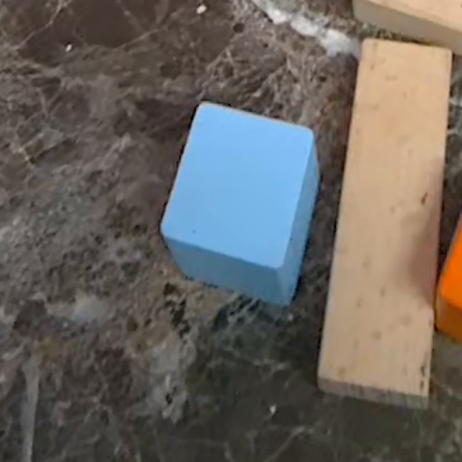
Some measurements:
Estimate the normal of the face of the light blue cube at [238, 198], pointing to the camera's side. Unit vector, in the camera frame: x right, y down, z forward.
(-0.14, -0.26, -0.95)
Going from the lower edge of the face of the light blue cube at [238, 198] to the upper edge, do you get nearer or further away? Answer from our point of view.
further away
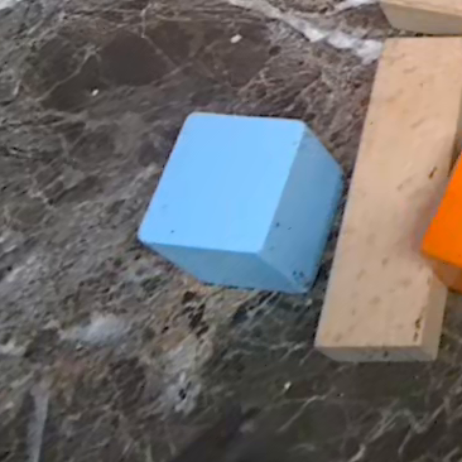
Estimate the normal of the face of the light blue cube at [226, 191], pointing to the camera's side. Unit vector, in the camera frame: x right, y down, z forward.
(-0.43, -0.34, -0.84)
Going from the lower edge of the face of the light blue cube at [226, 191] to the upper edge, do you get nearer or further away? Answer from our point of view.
further away
